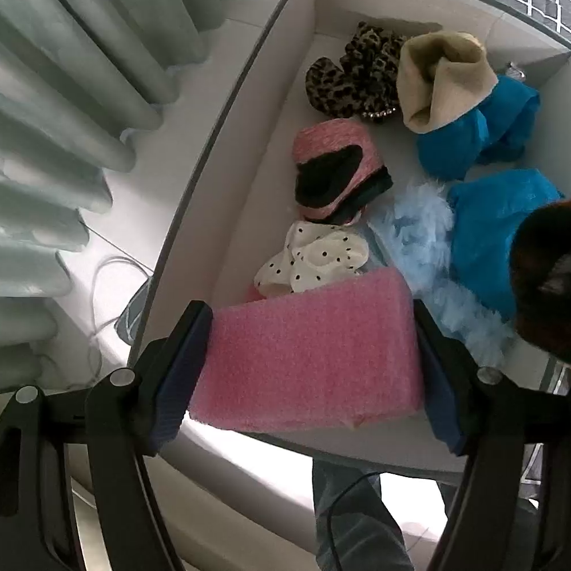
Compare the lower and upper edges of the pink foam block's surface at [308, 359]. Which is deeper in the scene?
the upper edge

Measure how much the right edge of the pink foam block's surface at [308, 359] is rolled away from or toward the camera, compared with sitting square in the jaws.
toward the camera by 23 degrees

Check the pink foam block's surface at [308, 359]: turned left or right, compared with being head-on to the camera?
left

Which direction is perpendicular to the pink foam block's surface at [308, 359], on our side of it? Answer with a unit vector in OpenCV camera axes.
[-0.41, -0.48, -0.77]

